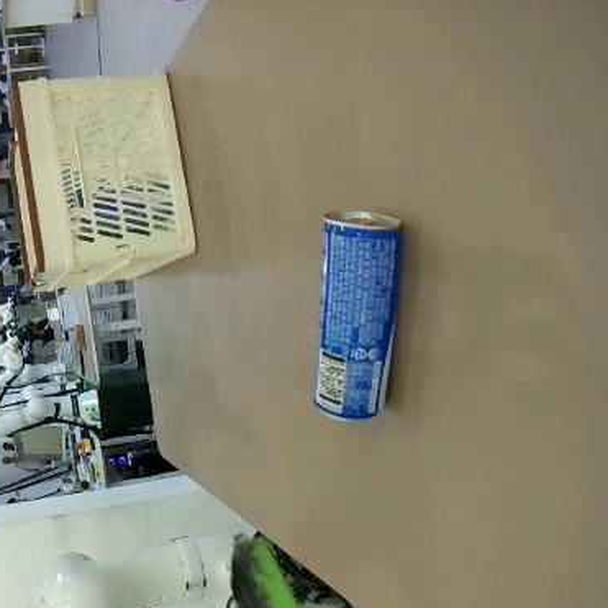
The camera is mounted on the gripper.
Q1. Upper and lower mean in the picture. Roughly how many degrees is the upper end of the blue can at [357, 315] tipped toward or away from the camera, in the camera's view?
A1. Toward the camera by 18 deg.

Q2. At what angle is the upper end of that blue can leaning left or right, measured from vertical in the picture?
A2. Right by 5 deg.

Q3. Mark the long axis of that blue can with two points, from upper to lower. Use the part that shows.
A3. [363, 211] and [345, 418]

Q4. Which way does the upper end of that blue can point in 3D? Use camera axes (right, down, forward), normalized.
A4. x=0.06, y=-0.96, z=-0.29

